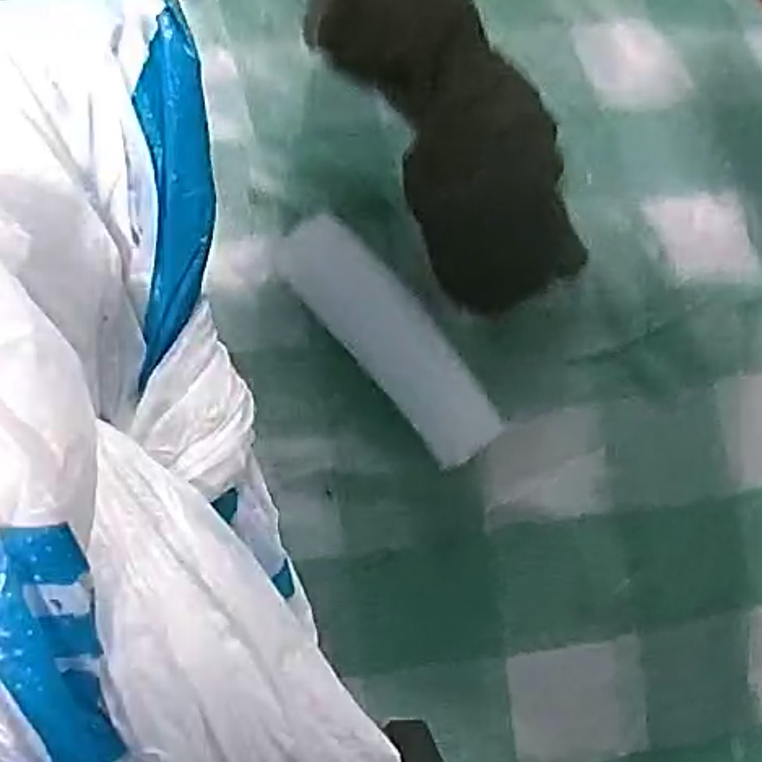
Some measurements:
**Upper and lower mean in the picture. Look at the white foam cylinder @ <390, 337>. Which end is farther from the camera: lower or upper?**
The upper end.

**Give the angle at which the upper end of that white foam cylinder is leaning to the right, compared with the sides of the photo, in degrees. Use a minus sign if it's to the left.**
-40

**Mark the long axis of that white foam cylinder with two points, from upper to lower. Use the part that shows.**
<294, 225> and <483, 452>

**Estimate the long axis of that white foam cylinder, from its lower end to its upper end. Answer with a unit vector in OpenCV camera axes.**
x=-0.62, y=-0.76, z=0.17

